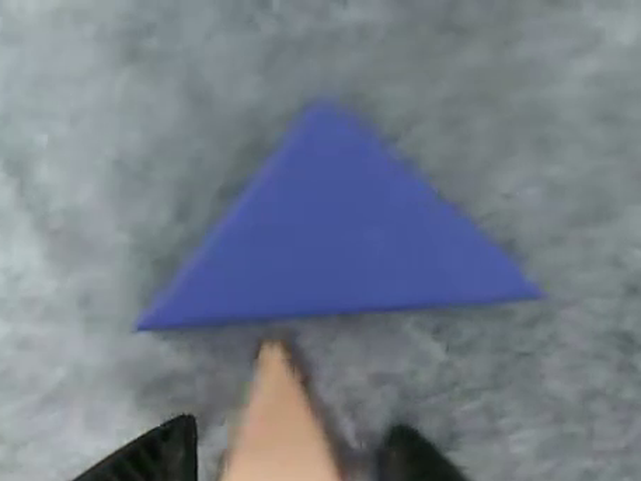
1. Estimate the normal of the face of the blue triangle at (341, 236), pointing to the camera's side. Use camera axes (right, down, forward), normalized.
x=0.00, y=0.07, z=-1.00
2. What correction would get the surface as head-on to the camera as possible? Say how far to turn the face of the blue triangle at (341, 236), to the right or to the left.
turn it left by 2°
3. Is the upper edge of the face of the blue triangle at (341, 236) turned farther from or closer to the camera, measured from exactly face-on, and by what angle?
closer by 4°
